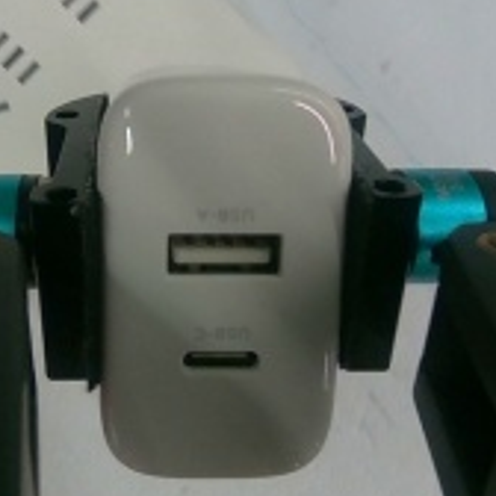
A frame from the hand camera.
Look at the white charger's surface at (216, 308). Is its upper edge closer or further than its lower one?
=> closer
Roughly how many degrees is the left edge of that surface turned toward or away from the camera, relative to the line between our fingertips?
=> 1° away
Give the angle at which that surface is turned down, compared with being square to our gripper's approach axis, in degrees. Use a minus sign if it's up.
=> -7
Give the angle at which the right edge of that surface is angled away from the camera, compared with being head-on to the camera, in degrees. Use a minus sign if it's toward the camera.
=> 5
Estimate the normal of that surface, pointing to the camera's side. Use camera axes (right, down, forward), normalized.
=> [0.13, 0.27, -0.95]
